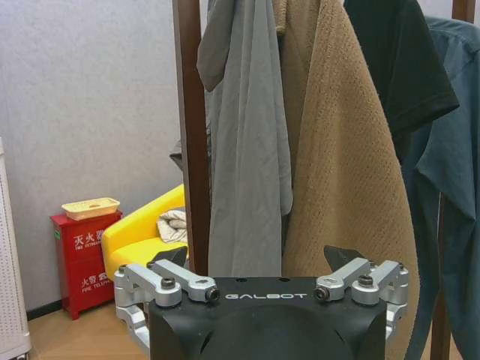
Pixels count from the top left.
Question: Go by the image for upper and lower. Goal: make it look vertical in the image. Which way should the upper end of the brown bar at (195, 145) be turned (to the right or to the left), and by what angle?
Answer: turn it to the right by 4°

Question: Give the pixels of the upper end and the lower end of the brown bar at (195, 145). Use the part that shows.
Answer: (186, 0) and (203, 275)

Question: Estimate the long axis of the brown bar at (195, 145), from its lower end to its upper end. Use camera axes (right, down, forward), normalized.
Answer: [-0.05, -0.99, -0.11]

